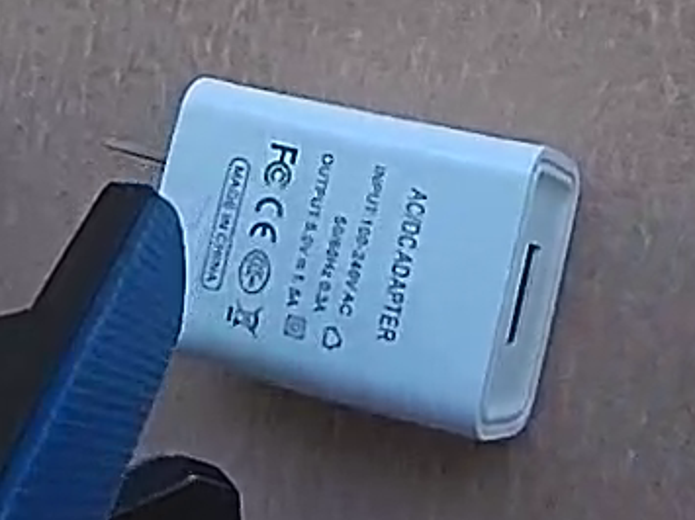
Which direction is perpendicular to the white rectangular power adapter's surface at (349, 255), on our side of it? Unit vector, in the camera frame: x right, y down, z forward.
[-0.38, -0.03, -0.92]

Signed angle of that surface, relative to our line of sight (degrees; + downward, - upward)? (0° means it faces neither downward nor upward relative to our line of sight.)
-2

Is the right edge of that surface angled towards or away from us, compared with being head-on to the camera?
towards

